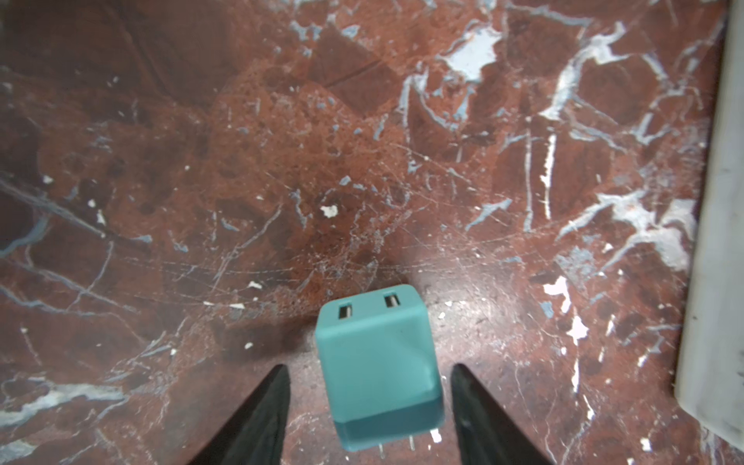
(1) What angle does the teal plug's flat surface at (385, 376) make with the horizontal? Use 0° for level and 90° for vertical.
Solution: 10 degrees
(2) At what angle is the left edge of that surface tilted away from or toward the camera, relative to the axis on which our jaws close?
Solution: 0 degrees
